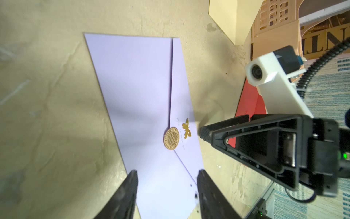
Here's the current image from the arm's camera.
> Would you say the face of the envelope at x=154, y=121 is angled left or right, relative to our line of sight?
Right
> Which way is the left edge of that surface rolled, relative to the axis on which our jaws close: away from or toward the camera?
Toward
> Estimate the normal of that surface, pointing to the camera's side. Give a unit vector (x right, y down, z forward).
x=0.68, y=0.01, z=-0.73
